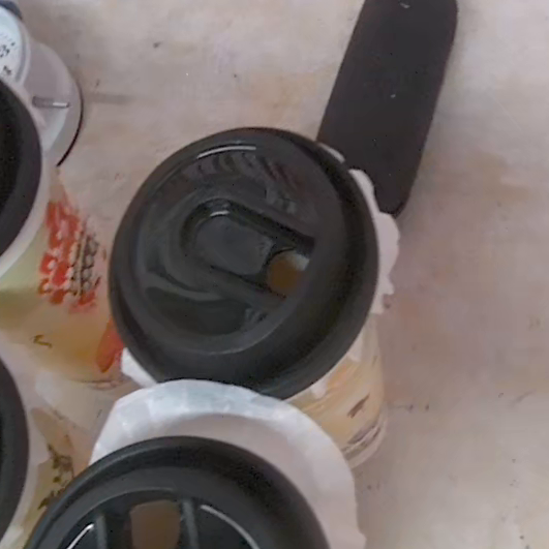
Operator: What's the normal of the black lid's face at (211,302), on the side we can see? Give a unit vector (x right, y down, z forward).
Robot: [-0.25, -0.41, -0.88]
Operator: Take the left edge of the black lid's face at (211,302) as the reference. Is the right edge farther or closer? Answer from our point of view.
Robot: Closer.
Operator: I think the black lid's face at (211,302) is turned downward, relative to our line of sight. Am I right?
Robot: Nope.
